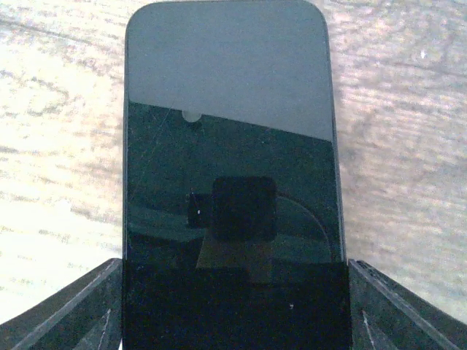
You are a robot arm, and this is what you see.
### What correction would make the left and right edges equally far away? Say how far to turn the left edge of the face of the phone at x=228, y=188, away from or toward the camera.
0 deg

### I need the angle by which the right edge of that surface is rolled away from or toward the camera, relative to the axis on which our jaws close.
1 deg away from the camera

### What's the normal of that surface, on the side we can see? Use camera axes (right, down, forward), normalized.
x=0.02, y=-0.10, z=-1.00

